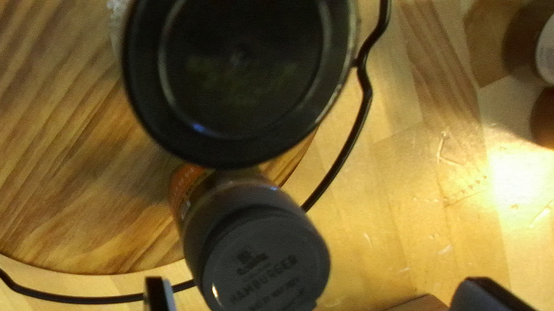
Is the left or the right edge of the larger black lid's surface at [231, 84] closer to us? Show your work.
Normal (right, down, forward): (0.31, 0.27, -0.91)
Result: the left edge
